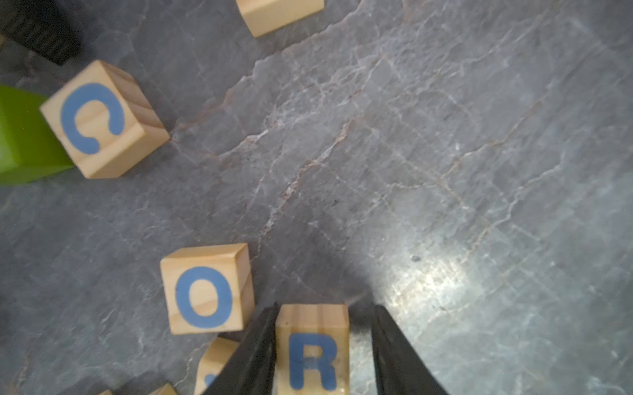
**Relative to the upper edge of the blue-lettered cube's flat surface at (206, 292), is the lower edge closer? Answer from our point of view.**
no

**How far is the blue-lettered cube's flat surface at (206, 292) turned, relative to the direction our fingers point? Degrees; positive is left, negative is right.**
2

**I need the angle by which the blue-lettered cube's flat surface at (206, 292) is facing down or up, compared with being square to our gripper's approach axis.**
up by 21°

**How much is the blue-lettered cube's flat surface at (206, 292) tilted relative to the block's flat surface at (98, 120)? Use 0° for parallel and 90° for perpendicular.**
2°

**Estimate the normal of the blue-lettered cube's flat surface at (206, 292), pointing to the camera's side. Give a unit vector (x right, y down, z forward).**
x=-0.03, y=0.11, z=-0.99

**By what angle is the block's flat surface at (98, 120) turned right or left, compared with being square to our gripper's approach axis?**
left by 3°

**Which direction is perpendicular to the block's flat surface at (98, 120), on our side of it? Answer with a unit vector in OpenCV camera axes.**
x=-0.06, y=0.13, z=-0.99

